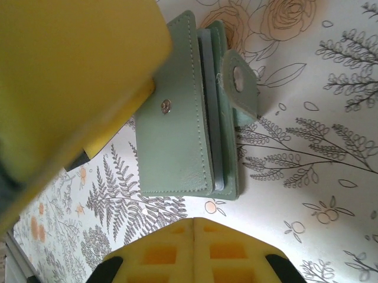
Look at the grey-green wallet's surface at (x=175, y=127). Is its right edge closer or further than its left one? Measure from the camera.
Closer
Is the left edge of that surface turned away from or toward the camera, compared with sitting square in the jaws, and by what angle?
Away by 43 deg
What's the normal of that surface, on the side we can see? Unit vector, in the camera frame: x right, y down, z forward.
x=-0.69, y=0.02, z=-0.73
